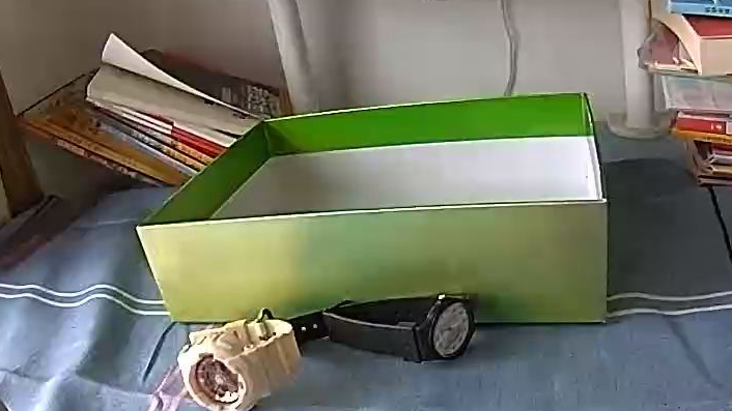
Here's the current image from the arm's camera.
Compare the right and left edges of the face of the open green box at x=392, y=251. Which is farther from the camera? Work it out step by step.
Normal (right, down, forward): [-0.25, 0.44, -0.86]
Result: Left
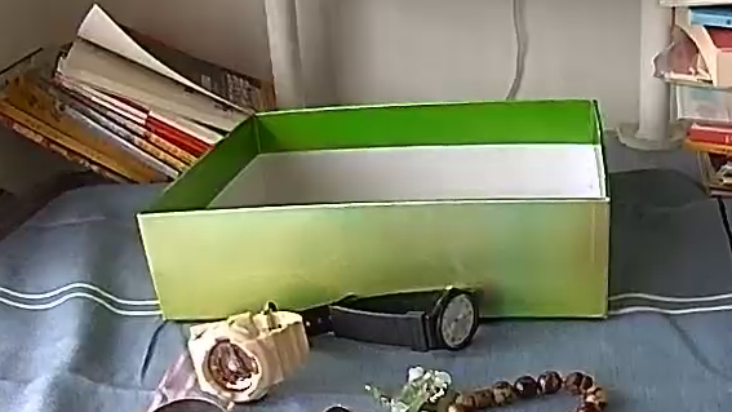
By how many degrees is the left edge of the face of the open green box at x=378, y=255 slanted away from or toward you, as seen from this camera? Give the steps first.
Normal (right, down, forward): [-0.21, 0.39, -0.90]
Result: 13 degrees away
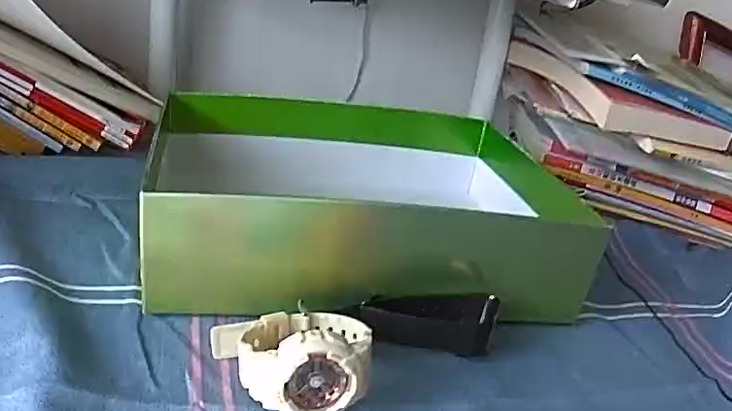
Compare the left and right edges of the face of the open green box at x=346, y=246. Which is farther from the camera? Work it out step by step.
Normal (right, down, forward): [0.22, 0.43, -0.87]
Result: Right
